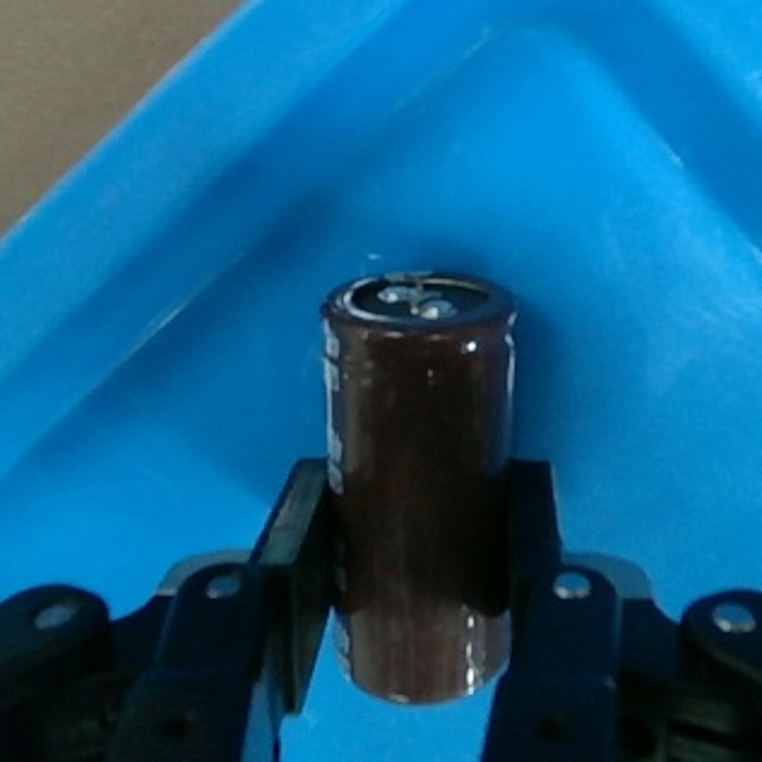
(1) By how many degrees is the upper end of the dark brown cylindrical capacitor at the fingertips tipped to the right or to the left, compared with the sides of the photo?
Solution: 1° left
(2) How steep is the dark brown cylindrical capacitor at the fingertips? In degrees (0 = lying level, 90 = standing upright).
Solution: 1°
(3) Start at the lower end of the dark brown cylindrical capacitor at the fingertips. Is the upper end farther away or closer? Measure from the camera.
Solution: closer
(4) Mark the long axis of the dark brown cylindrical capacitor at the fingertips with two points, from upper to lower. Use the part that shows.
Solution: (416, 274) and (421, 702)
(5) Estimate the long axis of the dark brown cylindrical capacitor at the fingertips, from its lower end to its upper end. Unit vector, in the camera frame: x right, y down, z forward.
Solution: (-0.03, -0.94, -0.35)
